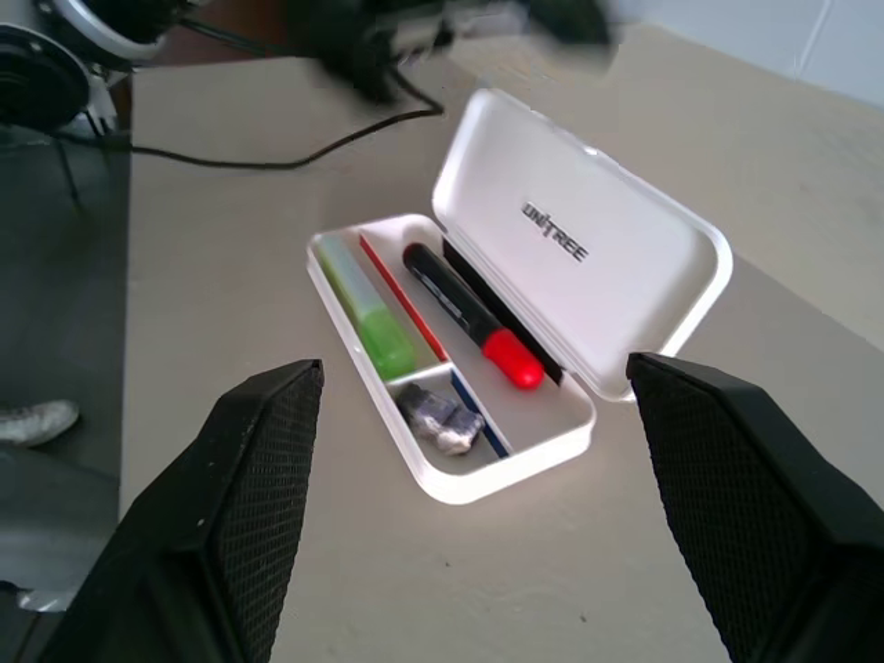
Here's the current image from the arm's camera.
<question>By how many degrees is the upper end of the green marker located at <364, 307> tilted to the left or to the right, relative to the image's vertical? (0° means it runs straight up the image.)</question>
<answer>Left by 31°.</answer>
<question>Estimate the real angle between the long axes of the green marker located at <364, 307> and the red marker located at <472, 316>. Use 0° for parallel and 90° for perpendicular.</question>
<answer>4°.</answer>
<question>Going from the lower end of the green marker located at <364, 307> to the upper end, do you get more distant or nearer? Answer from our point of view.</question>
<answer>More distant.</answer>
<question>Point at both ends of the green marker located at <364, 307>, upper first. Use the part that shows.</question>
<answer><322, 237> and <405, 374></answer>
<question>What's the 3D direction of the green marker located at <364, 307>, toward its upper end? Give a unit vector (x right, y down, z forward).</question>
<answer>(-0.45, -0.63, 0.64)</answer>
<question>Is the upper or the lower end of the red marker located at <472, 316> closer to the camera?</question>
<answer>Lower.</answer>
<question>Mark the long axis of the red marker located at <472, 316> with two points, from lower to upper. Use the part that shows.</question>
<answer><538, 385> and <407, 247></answer>
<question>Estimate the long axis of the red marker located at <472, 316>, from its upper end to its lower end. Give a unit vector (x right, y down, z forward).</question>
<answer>(0.52, 0.60, -0.61)</answer>
